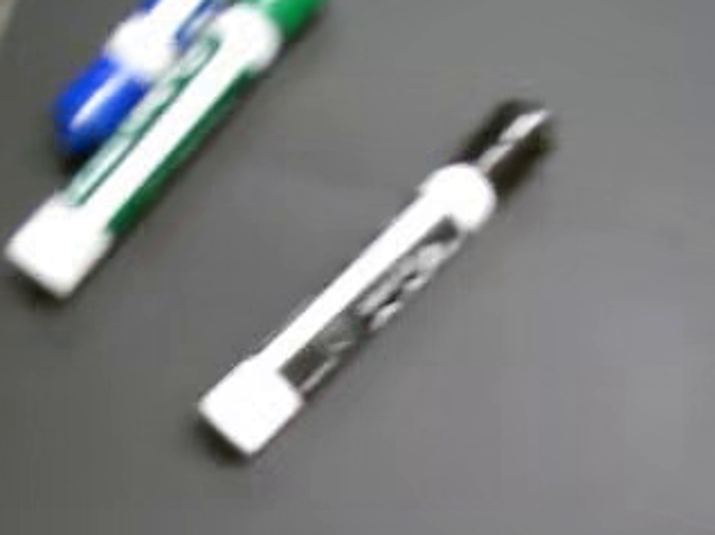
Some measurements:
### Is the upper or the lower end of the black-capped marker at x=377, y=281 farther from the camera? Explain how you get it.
Ends: lower x=223, y=437; upper x=546, y=108
Axis, upper to lower (right, down, forward): [-0.69, 0.67, -0.27]
Result: The upper end

